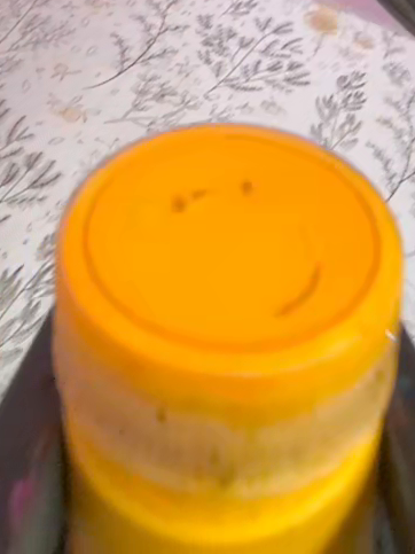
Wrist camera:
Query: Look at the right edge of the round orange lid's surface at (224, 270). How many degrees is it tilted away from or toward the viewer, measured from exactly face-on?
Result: 2° away
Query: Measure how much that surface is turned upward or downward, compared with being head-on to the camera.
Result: 40° up
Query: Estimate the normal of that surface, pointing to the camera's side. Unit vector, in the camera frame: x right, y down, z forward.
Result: (0.01, -0.64, -0.77)
